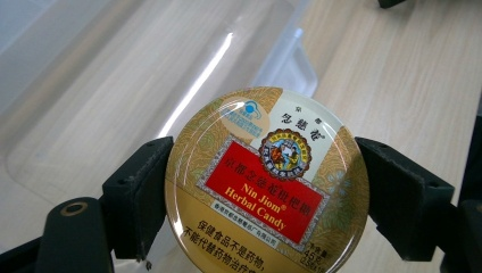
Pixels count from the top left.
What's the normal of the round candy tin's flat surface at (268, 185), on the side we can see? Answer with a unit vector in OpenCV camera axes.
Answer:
(0.00, -0.14, -0.99)
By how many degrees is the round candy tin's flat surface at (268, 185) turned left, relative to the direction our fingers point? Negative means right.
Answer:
0
